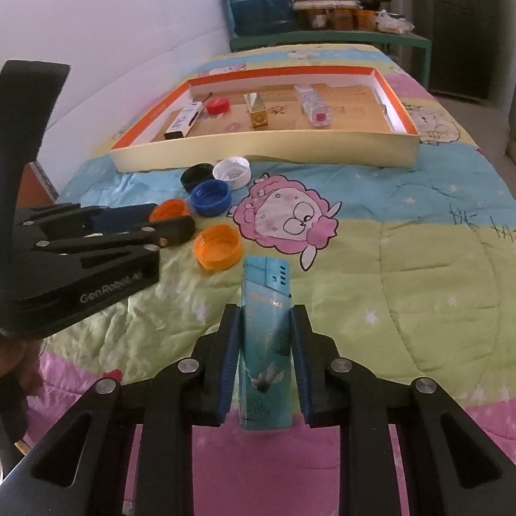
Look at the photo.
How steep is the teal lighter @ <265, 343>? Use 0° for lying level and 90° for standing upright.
14°
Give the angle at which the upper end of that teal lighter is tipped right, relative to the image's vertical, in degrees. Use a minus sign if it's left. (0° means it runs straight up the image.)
0
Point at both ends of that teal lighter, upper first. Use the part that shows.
<264, 255> and <266, 430>
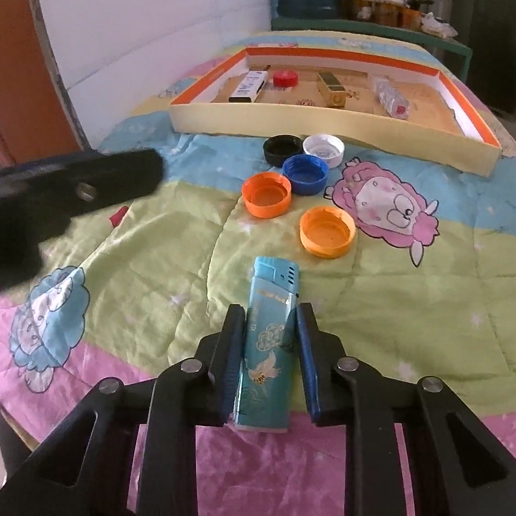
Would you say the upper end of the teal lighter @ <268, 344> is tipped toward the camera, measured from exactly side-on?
nope
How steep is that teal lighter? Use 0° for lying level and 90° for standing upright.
7°
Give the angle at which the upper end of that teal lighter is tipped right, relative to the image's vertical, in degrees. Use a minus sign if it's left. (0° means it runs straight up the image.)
5
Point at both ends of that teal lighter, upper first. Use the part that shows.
<275, 257> and <260, 430>
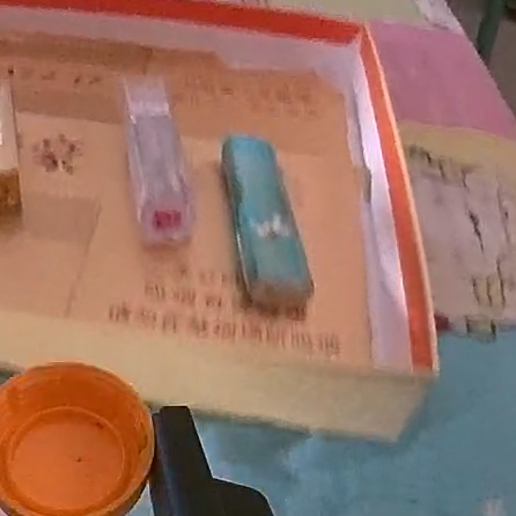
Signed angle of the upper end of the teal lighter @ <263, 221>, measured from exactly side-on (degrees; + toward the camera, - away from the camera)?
-44
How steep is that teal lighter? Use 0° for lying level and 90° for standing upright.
4°
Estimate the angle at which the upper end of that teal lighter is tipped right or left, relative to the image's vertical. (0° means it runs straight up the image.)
13° left
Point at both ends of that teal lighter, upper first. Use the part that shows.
<241, 132> and <282, 310>
